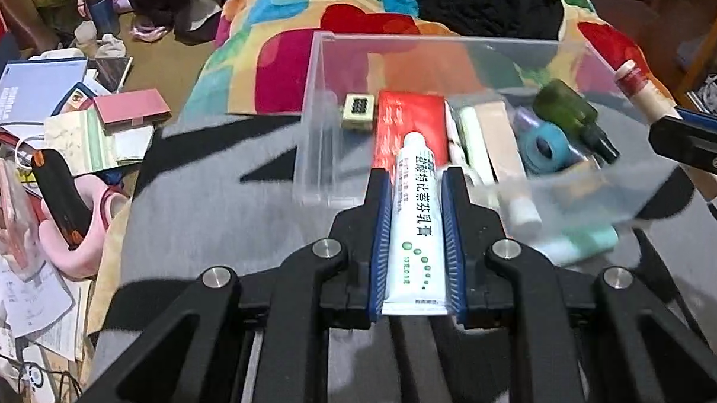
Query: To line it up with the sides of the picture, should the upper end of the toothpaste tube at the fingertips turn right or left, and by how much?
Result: Turn it 1° right
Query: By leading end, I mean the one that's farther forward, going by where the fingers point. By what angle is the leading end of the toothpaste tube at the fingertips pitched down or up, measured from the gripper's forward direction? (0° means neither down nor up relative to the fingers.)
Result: 11° up
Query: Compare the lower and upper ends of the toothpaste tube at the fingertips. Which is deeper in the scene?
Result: Upper
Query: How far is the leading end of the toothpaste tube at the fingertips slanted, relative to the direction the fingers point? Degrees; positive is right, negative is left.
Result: -1
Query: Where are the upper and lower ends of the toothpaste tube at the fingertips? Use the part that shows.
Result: (413, 131) and (418, 315)
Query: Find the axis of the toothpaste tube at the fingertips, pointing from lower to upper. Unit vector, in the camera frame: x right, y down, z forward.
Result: x=0.11, y=-0.69, z=0.71
